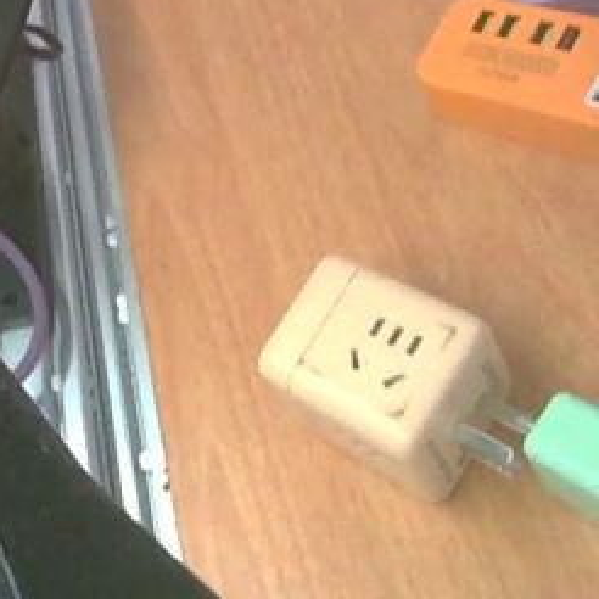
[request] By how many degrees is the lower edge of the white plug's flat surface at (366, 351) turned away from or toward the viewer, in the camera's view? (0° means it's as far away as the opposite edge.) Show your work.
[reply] Normal (right, down, forward): (-0.24, -0.40, -0.88)
Result: Toward the viewer by 22°
